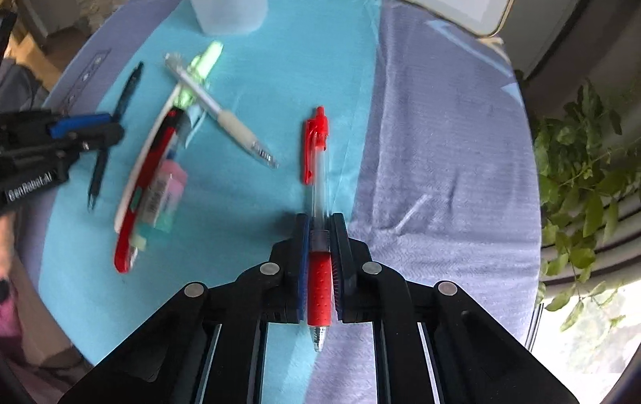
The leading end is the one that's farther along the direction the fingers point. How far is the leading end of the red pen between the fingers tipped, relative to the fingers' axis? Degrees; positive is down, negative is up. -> -42
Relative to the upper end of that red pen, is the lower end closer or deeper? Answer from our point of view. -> closer
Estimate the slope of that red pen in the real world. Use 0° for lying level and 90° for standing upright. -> 8 degrees
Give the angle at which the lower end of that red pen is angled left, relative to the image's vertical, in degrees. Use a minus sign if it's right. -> -2
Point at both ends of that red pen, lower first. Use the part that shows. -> <323, 351> and <313, 106>
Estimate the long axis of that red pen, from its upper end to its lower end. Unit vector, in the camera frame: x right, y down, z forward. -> (0.04, 0.92, -0.39)
